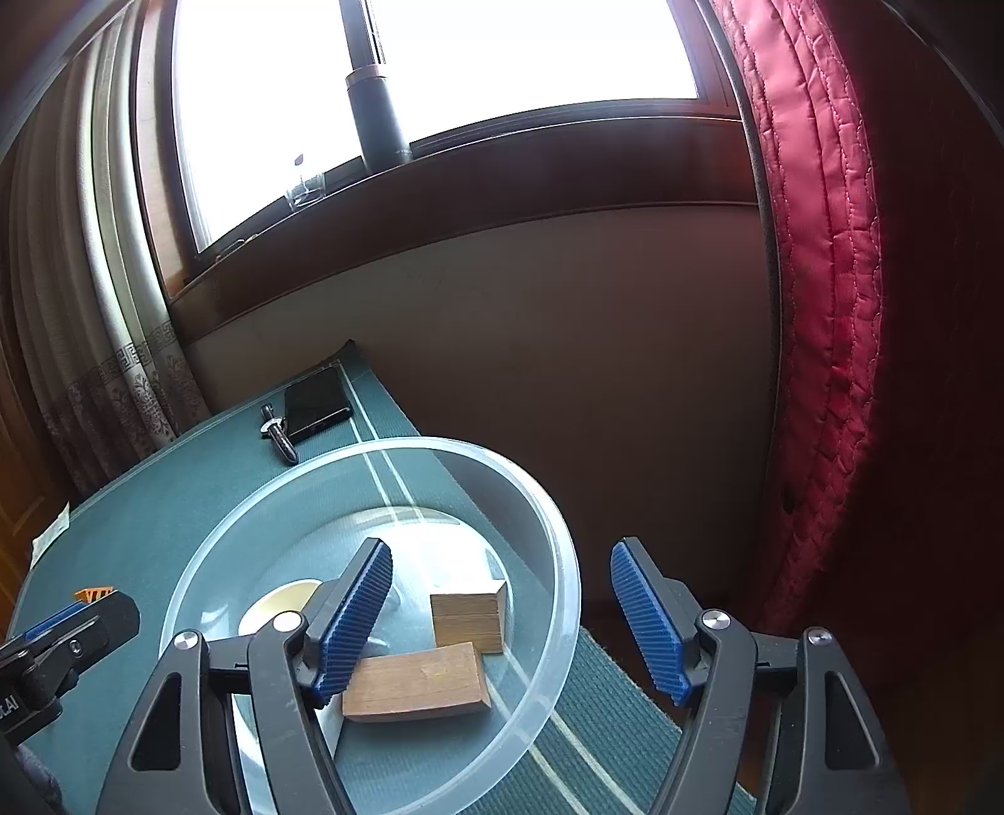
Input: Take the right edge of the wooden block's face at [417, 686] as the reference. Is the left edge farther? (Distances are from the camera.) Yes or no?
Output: Yes
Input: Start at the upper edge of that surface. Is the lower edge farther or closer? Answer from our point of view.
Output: Closer
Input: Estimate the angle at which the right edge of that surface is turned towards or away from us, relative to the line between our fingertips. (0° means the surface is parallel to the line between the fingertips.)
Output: 12 degrees towards
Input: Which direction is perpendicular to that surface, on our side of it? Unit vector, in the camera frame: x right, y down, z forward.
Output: [-0.21, -0.83, -0.51]
